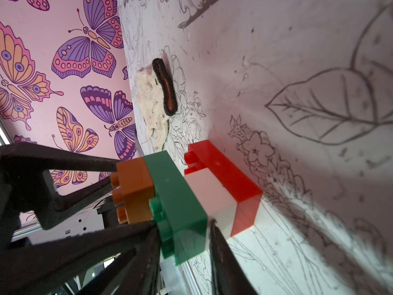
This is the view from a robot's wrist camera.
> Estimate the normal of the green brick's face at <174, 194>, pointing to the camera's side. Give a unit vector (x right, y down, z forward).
x=0.05, y=-0.83, z=-0.56
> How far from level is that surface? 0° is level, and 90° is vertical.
89°
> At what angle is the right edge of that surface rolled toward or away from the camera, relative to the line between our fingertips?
0°
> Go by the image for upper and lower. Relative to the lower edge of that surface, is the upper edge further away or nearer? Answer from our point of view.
further away
